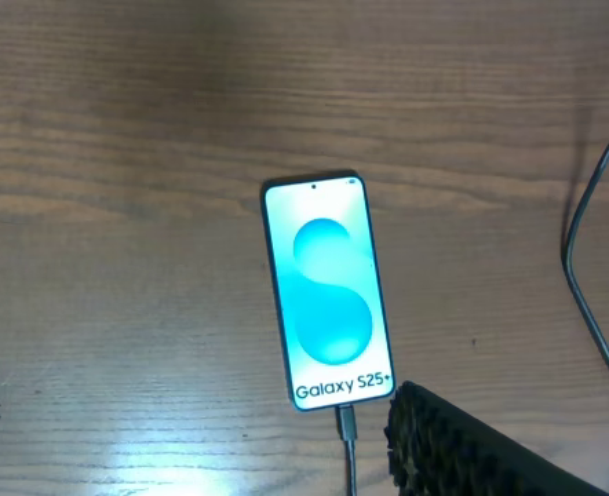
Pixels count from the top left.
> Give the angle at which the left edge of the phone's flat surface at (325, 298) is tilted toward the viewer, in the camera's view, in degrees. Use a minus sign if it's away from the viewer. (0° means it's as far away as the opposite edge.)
21
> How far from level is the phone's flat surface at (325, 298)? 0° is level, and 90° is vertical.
1 degree.
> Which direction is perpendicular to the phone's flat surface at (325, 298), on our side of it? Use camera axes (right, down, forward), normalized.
(0.32, -0.05, -0.95)
